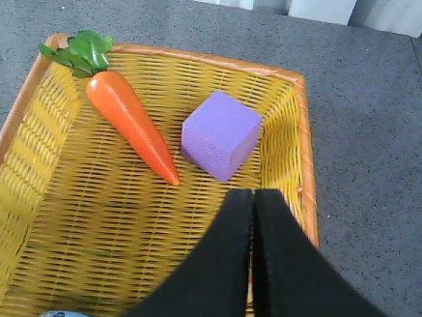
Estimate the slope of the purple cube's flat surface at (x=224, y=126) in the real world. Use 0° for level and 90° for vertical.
3°
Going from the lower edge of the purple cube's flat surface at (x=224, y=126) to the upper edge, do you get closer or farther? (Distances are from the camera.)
Farther
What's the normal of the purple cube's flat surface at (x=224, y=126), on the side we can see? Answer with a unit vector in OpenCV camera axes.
(0.10, -0.53, -0.84)
